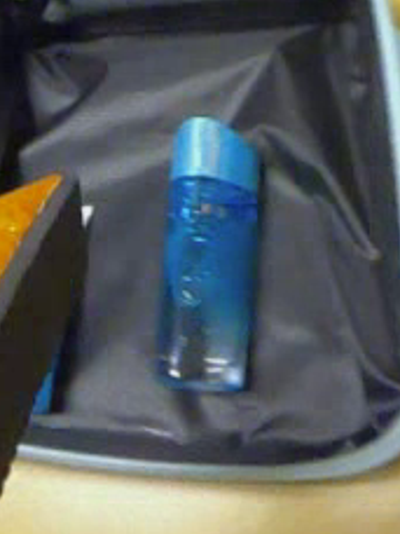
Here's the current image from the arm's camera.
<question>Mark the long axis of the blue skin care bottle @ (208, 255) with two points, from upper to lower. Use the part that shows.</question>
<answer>(215, 118) and (201, 390)</answer>
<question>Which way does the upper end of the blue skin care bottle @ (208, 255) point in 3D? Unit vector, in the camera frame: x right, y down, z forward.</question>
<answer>(0.05, -0.97, 0.24)</answer>
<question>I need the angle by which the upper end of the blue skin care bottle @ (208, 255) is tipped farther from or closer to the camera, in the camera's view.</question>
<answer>farther by 15°</answer>
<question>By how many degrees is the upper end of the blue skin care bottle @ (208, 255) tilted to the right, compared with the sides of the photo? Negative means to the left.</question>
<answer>3</answer>
